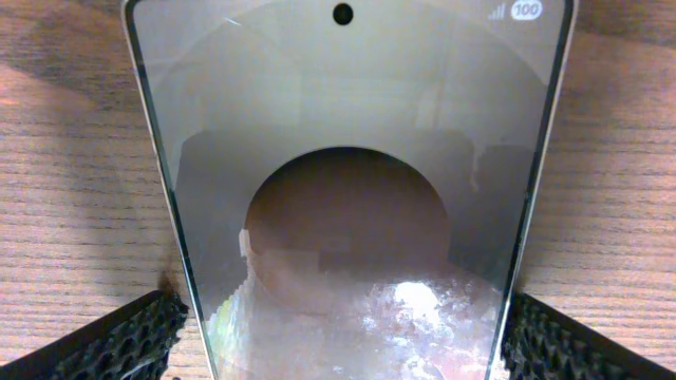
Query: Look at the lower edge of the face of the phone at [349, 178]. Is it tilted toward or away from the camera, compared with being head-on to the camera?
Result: away from the camera
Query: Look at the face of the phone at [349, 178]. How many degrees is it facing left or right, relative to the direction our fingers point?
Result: 0 deg
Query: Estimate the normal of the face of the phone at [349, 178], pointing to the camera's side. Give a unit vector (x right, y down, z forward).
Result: (-0.01, 0.39, -0.92)
